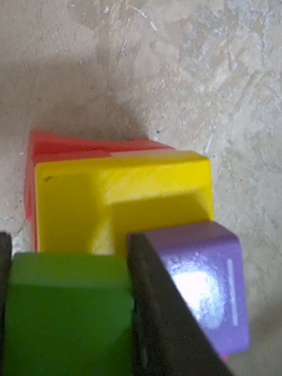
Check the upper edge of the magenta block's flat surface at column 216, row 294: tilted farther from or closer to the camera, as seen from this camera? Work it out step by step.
Normal (right, down, forward): x=0.34, y=0.23, z=-0.91
Result: closer to the camera
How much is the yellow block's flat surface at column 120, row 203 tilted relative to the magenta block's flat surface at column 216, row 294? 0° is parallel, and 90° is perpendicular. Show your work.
Normal (right, down, forward): x=0.35, y=0.25, z=-0.90
Other normal: x=0.34, y=0.23, z=-0.91
Result: 1 degree
